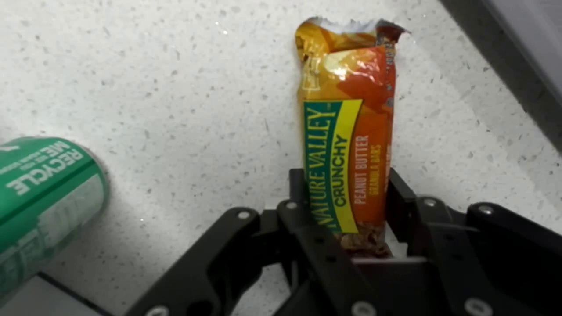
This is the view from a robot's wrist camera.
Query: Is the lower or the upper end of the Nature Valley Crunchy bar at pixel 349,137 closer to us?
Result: Upper.
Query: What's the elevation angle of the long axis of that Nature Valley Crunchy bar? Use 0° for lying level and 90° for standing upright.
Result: 1 degree.
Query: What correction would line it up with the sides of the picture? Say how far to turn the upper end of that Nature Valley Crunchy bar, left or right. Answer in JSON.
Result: {"turn": "right", "degrees": 1}
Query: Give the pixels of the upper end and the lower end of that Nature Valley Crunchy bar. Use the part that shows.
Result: 347,13 and 351,255
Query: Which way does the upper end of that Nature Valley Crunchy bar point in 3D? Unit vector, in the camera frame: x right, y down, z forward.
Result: x=-0.09, y=-0.92, z=-0.37
